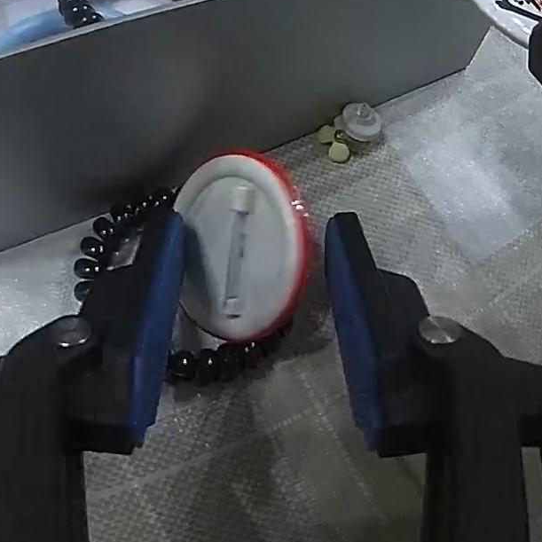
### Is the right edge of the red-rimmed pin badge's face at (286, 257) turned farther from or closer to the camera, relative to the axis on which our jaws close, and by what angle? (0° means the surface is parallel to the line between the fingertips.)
12 deg closer

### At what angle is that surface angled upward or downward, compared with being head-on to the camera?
3 deg up

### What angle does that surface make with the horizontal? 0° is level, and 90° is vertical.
28 deg

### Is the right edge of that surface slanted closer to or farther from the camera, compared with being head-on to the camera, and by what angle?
7 deg closer

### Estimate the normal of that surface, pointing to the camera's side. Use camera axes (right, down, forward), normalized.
(-0.16, -0.02, -0.99)

